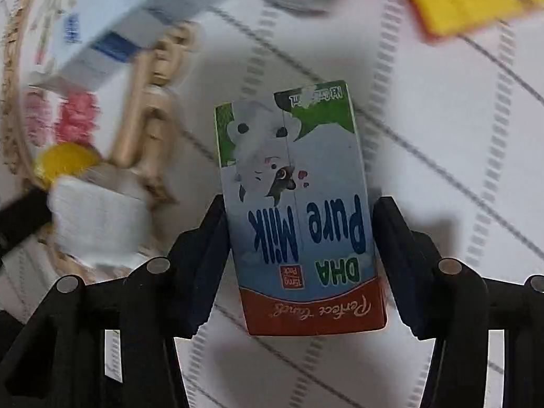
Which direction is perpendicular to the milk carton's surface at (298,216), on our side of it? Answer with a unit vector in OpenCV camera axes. [-0.23, 0.05, -0.97]
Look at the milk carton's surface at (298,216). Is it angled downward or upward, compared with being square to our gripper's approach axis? Up.
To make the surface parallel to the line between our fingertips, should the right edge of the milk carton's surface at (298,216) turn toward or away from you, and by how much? Turn it 8 degrees away from me.
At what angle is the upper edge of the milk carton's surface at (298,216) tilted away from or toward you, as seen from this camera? 5 degrees toward.
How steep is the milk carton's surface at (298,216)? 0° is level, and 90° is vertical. 4 degrees.
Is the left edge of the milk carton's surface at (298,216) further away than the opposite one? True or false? True.
